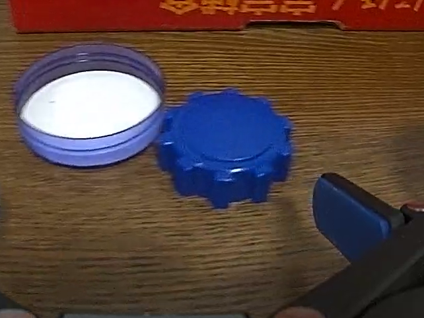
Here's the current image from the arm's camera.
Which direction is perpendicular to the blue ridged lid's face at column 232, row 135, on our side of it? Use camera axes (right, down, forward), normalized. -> x=0.02, y=-0.68, z=-0.74
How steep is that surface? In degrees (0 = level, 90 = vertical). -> 2 deg
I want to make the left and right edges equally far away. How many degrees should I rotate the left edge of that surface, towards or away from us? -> turn it away from us by 4 deg
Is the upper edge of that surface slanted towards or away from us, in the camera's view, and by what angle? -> away by 45 deg
